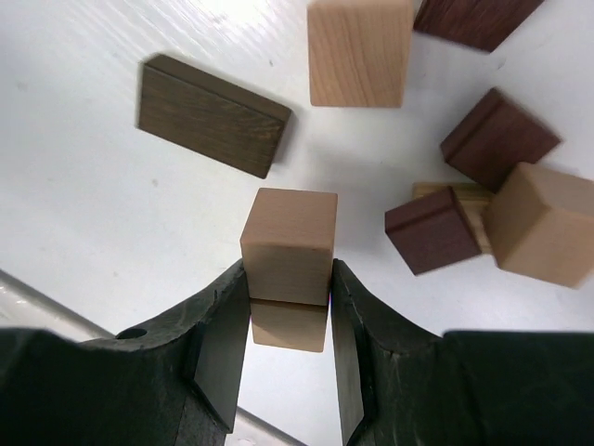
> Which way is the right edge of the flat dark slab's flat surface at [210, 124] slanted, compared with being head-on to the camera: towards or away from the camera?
Towards
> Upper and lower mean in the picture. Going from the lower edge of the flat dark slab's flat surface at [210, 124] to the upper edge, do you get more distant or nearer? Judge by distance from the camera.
Nearer
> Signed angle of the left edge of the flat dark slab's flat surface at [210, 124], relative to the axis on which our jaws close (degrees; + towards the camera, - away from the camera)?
-9
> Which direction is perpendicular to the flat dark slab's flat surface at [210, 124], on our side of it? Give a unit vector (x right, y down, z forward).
(-0.19, 0.61, -0.77)
